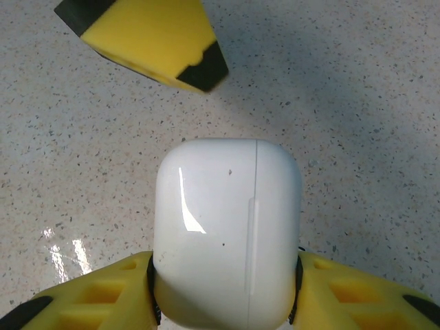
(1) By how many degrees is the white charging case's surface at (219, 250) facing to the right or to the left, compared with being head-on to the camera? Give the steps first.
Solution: Normal (right, down, forward): x=-0.07, y=-0.03, z=-1.00
Result: left by 5°
